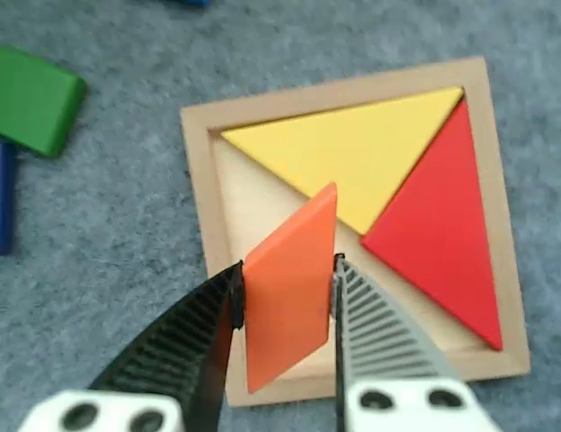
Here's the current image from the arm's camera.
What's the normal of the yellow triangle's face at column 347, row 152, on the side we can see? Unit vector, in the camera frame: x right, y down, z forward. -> x=-0.04, y=0.03, z=-1.00
